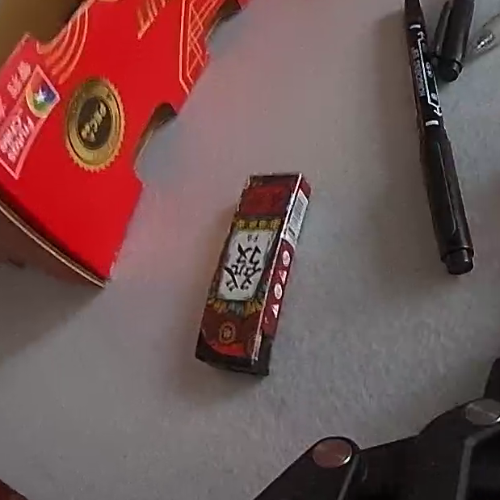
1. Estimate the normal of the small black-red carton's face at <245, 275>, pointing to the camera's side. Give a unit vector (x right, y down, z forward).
[-0.50, -0.47, -0.72]
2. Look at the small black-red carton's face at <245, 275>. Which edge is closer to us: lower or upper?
Lower
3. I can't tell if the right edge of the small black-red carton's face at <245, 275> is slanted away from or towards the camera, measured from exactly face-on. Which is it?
Towards
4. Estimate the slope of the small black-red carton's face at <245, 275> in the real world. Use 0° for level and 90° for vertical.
1 degree
